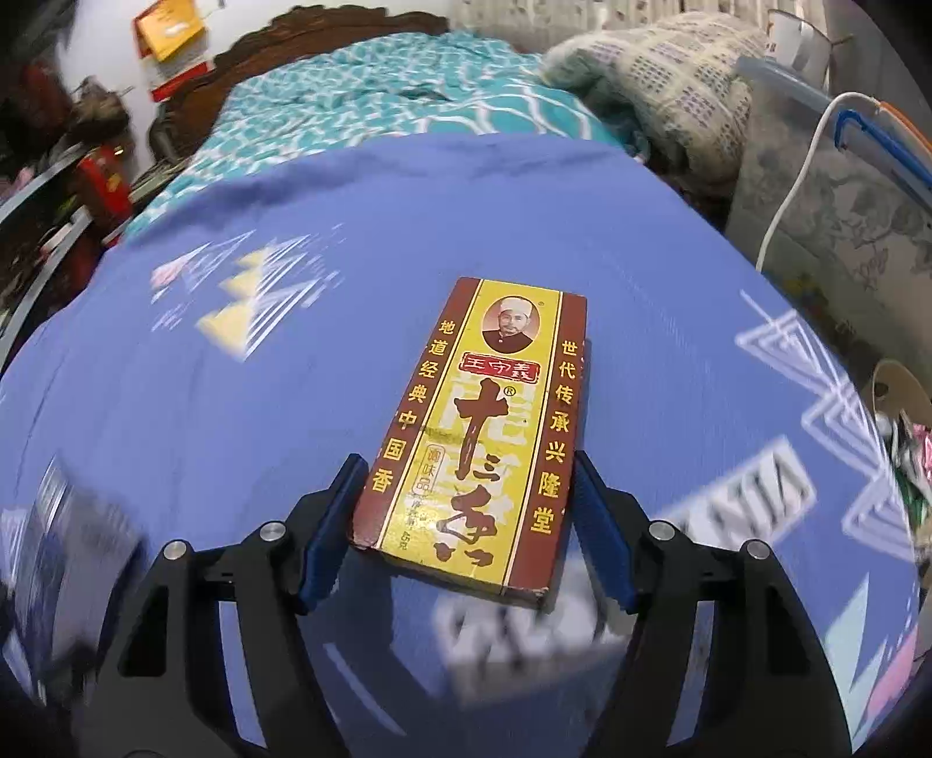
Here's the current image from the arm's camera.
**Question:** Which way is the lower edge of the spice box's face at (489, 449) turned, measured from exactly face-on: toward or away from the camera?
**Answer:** toward

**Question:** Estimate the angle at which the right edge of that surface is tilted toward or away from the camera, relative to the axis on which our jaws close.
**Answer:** toward by 4°

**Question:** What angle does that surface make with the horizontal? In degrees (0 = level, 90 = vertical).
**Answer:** 1°

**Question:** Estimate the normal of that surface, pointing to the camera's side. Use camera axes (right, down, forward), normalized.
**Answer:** [-0.07, -0.61, -0.79]

